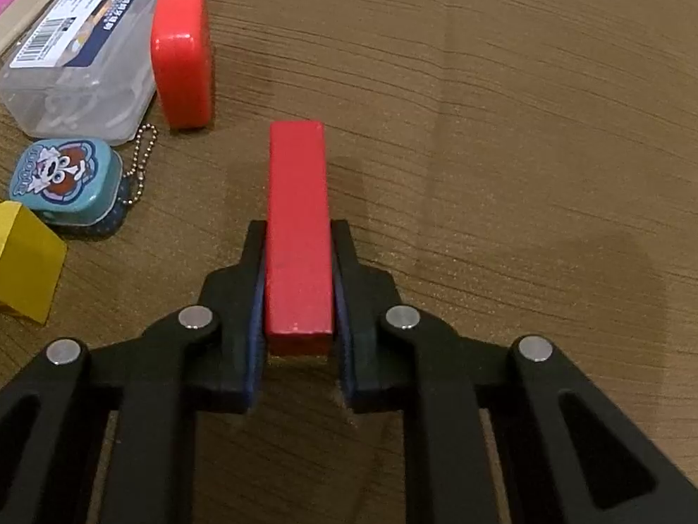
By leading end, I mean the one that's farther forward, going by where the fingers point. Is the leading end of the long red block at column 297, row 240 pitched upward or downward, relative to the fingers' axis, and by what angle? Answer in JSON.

{"direction": "up", "degrees": 30}

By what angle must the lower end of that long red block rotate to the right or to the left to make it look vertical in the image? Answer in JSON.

{"turn": "right", "degrees": 1}

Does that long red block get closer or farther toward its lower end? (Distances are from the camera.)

closer

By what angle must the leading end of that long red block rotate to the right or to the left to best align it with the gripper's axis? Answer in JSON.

{"turn": "left", "degrees": 1}

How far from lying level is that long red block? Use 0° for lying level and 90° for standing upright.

4 deg

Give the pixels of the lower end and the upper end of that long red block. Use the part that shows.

column 296, row 359 and column 299, row 120

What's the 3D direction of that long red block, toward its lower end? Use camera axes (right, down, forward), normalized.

[0.05, 0.91, -0.41]

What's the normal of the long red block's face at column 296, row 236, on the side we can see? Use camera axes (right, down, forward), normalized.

[0.07, -0.41, -0.91]

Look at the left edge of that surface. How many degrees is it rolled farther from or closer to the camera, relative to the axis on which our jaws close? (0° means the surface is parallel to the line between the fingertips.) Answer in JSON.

{"direction": "farther", "degrees": 1}

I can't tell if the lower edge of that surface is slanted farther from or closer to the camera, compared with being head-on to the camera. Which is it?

closer

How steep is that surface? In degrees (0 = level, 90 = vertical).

5 deg

